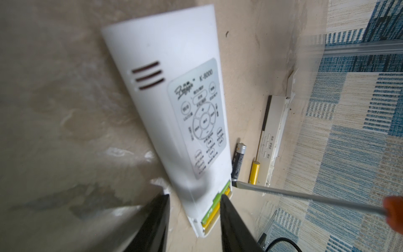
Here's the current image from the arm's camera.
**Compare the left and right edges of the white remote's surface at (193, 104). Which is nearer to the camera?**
left

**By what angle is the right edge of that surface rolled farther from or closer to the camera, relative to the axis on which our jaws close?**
farther by 43 deg

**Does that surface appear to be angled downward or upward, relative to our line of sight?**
down

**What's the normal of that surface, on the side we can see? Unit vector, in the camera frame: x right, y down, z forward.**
(0.73, 0.26, -0.63)

